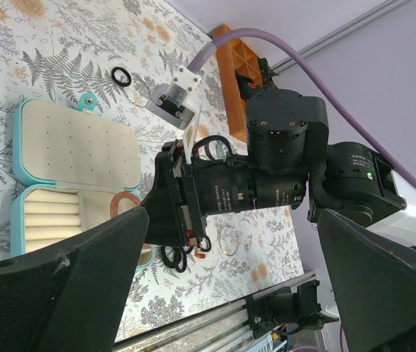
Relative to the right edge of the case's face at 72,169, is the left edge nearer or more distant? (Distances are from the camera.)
nearer
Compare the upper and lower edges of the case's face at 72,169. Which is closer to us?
lower
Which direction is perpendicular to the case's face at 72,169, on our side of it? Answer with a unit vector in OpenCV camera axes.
(0.73, -0.32, -0.60)
